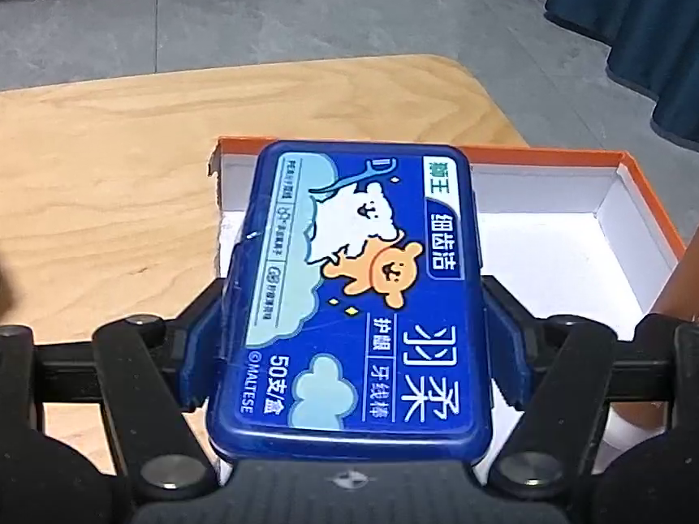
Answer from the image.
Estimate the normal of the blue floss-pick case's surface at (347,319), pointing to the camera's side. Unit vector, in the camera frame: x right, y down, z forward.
[0.00, -0.59, -0.81]
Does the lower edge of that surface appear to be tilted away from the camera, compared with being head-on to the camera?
no
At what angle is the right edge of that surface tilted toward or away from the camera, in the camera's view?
0°
